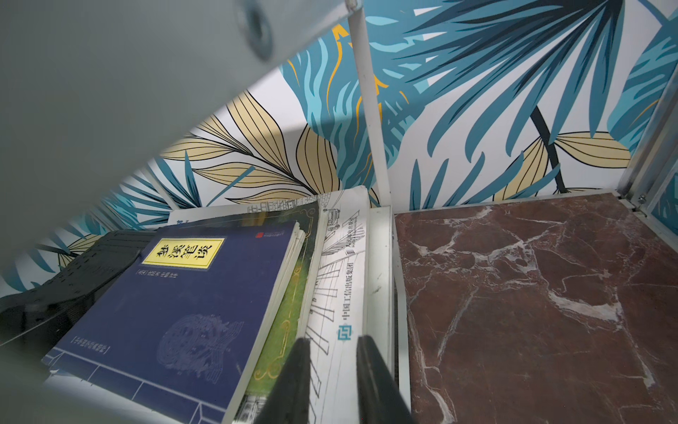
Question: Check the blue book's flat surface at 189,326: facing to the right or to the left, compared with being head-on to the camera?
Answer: to the left

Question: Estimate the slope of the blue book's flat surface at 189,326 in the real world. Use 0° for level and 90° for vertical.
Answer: 3 deg

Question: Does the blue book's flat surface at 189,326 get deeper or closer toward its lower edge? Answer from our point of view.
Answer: closer

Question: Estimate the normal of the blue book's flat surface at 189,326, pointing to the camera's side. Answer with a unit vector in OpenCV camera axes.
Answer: x=-0.28, y=-0.71, z=-0.64

